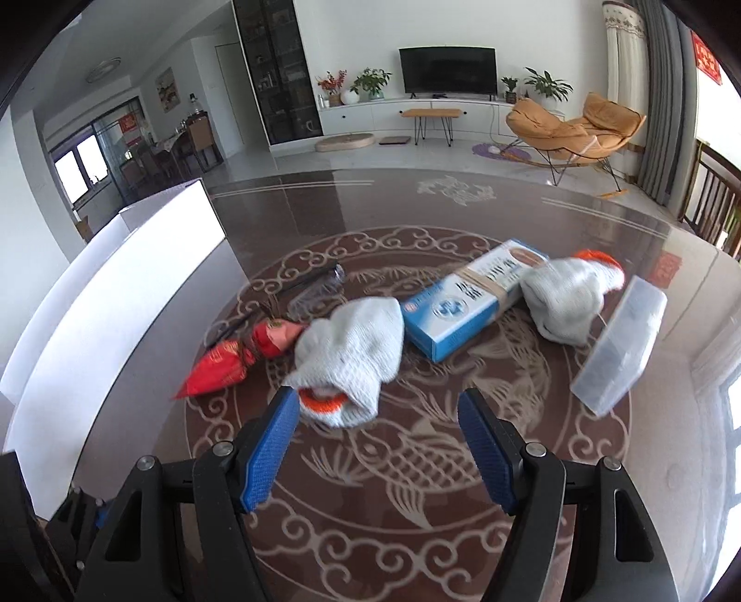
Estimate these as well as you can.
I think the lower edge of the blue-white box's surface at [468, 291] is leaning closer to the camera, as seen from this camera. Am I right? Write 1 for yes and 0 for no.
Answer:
1
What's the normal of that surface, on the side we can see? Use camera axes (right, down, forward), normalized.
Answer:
(-0.16, -0.73, -0.66)
